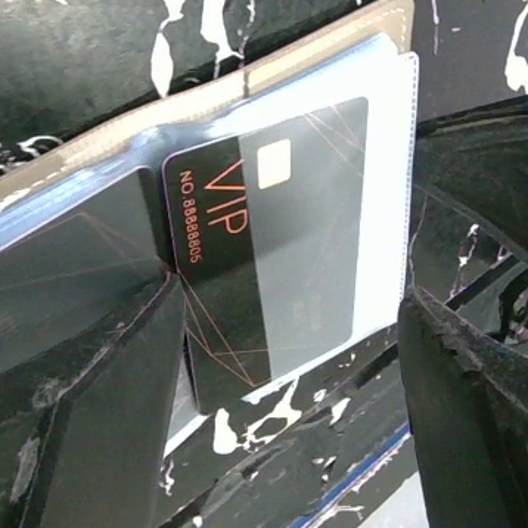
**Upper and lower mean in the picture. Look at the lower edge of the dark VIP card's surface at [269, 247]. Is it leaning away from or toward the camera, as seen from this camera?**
away from the camera

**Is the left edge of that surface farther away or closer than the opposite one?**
closer

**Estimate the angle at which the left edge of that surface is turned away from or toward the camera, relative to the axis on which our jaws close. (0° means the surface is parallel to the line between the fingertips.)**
37 degrees toward the camera

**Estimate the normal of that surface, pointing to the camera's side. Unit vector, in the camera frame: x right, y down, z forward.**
(0.56, 0.52, -0.64)

